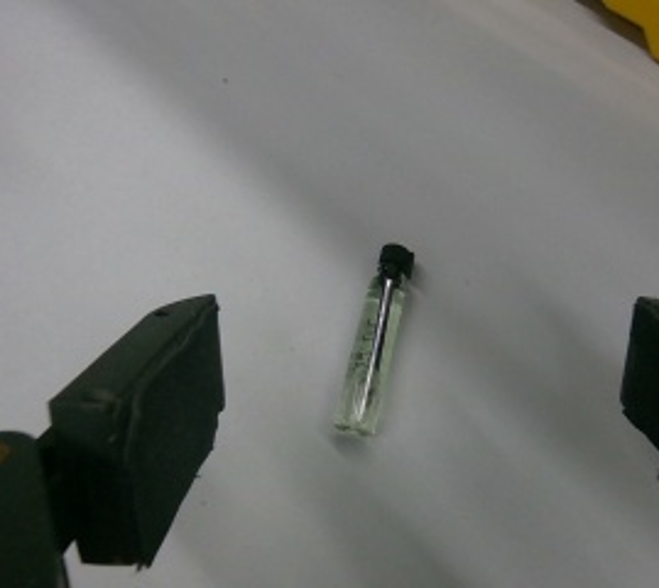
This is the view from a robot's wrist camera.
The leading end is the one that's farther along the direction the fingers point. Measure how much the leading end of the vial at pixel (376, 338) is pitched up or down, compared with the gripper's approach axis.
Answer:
Up by 48°
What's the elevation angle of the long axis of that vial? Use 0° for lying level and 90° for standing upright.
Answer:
3°
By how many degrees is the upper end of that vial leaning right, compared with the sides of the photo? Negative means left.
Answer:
14
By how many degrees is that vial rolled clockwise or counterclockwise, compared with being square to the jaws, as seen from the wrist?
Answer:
Clockwise by 17°
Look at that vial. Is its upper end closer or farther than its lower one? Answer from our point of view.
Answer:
Farther
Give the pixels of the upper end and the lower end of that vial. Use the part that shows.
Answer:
(398, 245) and (353, 433)
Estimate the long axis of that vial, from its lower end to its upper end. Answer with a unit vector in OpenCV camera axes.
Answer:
(0.26, -0.89, 0.37)
